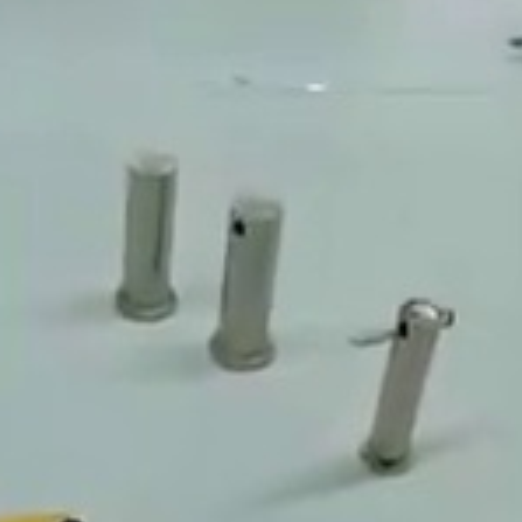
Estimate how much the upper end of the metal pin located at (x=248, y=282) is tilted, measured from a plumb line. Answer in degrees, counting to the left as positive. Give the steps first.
Ends: upper (x=258, y=197); lower (x=239, y=368)
Axis, lower to upper (right, down, forward): (0.11, -0.85, -0.52)
Up: (0.12, -0.85, -0.52)
Result: 1
